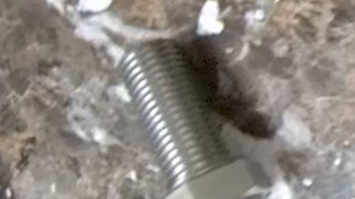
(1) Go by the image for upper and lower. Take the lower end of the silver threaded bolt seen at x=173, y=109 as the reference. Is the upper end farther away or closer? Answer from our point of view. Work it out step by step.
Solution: Ends: upper x=144, y=42; lower x=201, y=175
Axis, lower to upper (right, down, forward): x=-0.36, y=-0.85, z=0.38
Result: farther away
